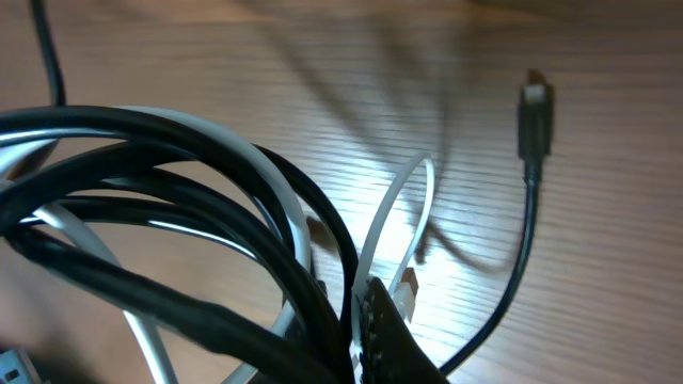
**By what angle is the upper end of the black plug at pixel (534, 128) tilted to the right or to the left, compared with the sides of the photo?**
2 degrees right

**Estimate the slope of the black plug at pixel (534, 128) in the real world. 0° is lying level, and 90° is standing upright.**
1 degree

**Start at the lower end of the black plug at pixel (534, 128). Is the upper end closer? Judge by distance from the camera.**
Yes

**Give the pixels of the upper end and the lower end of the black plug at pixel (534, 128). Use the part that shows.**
(536, 70) and (533, 184)

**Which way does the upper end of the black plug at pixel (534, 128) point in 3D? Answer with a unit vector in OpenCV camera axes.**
x=-0.17, y=-0.92, z=-0.36

